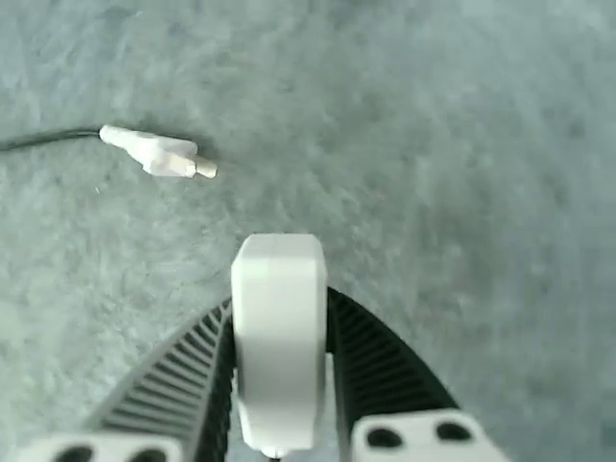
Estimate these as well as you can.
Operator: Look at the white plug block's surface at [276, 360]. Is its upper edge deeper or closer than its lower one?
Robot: Closer.
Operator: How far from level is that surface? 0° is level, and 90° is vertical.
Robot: 18 degrees.
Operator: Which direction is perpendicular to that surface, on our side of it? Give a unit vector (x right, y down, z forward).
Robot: x=0.00, y=0.25, z=-0.97
